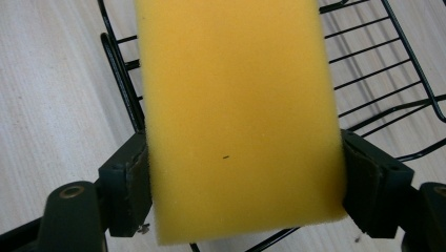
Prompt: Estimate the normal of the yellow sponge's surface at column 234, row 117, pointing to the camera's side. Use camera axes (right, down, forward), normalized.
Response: x=0.05, y=-0.06, z=-1.00

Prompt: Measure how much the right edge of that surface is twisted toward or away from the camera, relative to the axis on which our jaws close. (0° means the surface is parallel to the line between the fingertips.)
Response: Away from the camera by 2°.

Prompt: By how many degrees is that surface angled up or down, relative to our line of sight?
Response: Up by 6°.

